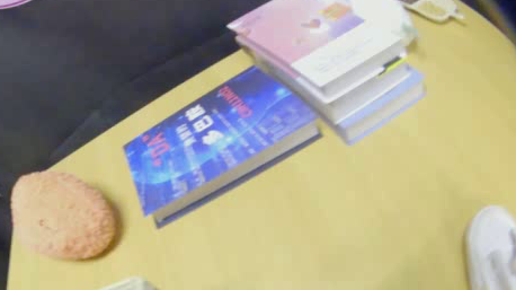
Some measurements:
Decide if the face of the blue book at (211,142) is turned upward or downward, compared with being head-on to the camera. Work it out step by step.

Normal (right, down, forward): (-0.30, -0.65, -0.70)
Result: upward

